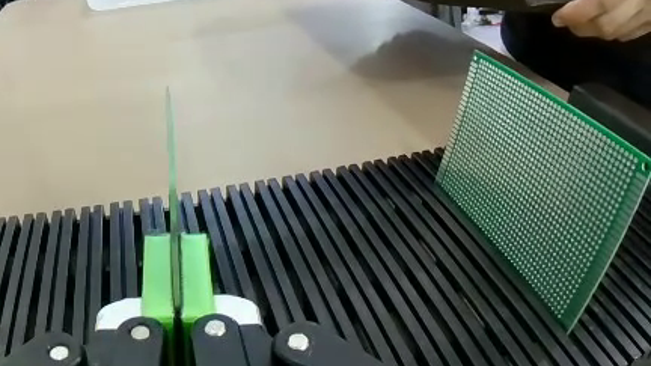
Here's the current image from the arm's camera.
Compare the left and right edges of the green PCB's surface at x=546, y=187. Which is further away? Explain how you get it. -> Normal (right, down, forward): x=-0.90, y=-0.03, z=-0.42
Result: Left.
